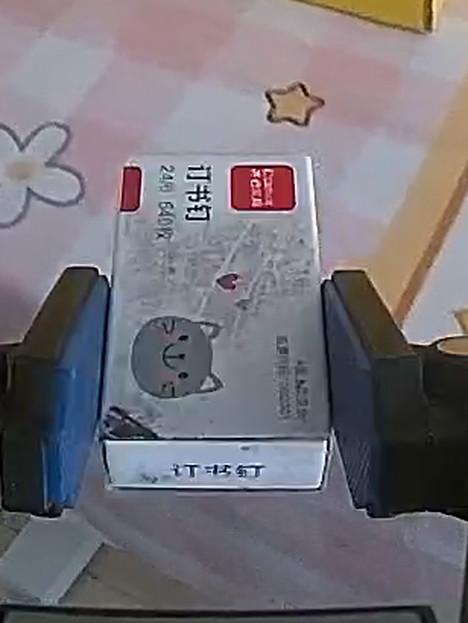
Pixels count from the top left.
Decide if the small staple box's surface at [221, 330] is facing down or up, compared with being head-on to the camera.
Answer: Up.
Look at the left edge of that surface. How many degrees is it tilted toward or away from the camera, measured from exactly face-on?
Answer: Away from the camera by 1 degree.
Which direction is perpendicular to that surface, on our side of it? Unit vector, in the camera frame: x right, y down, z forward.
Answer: (-0.01, -0.53, -0.85)
